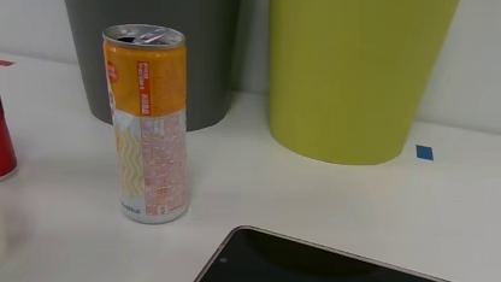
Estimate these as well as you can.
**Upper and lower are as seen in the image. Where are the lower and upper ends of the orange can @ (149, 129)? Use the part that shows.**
(152, 223) and (147, 25)

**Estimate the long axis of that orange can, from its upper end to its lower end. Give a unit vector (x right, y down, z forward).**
(-0.11, 0.92, 0.39)

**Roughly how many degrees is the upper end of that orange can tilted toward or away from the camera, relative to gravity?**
Away by 1 degree

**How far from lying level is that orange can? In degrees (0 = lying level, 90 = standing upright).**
88 degrees

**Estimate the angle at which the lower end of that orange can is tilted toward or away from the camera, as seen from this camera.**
Away by 23 degrees

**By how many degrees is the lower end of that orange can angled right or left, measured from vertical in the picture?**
Right by 1 degree

